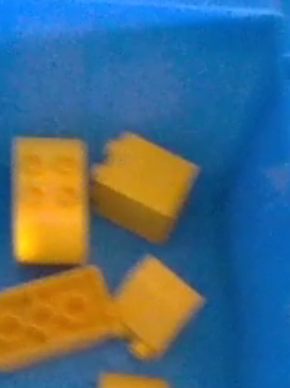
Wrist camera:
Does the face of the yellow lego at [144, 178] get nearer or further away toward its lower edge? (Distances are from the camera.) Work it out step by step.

Normal (right, down, forward): (0.07, -0.44, -0.89)
Result: nearer

